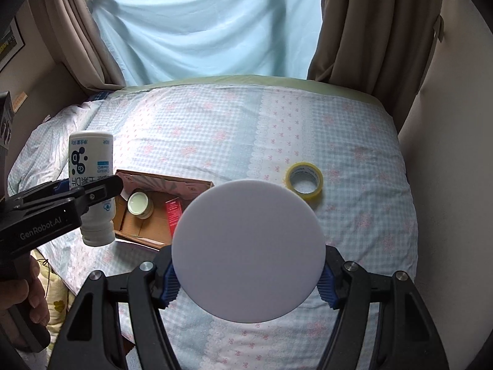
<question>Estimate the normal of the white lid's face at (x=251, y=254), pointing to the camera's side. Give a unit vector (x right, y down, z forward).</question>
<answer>x=-0.03, y=-0.16, z=-0.99</answer>
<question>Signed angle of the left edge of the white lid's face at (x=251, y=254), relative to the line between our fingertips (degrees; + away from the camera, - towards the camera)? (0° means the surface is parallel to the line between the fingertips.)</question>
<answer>1</answer>
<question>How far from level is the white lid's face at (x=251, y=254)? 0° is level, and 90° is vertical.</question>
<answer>17 degrees</answer>
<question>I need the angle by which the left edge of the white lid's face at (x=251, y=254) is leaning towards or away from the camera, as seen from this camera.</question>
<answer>0 degrees</answer>
